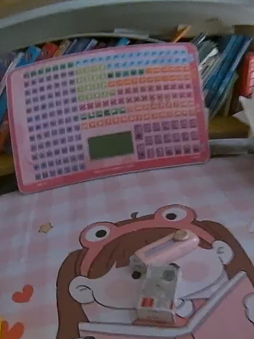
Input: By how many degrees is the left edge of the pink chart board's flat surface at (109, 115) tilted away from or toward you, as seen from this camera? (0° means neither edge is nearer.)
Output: 0 degrees
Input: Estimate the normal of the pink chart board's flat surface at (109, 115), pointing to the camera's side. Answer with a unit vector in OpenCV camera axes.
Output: x=0.06, y=0.00, z=-1.00
